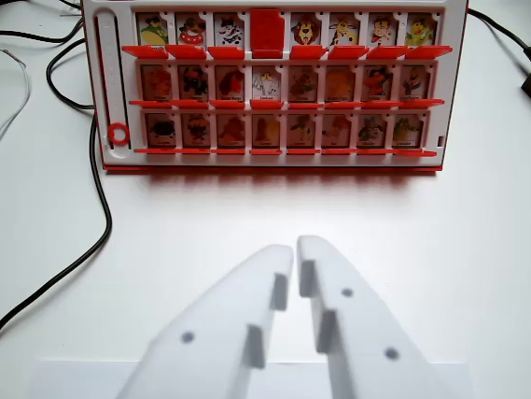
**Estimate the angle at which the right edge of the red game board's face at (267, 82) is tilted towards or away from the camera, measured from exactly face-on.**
Away from the camera by 1°.

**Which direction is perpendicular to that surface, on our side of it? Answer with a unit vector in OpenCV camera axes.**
x=0.02, y=0.22, z=-0.97

